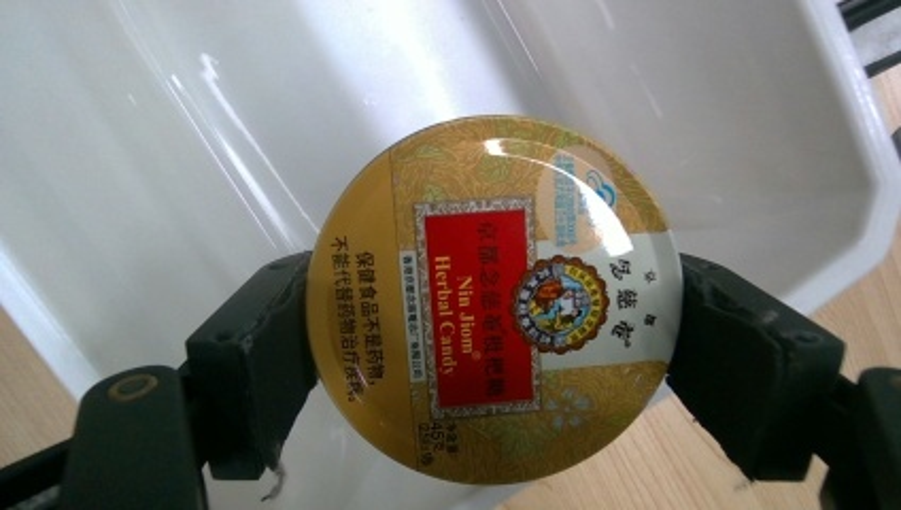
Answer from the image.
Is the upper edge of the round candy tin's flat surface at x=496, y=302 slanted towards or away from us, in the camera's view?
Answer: Towards
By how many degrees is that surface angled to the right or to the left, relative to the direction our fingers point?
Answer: Right by 2°
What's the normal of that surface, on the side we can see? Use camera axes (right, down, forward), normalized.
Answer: (0.03, 0.17, -0.99)
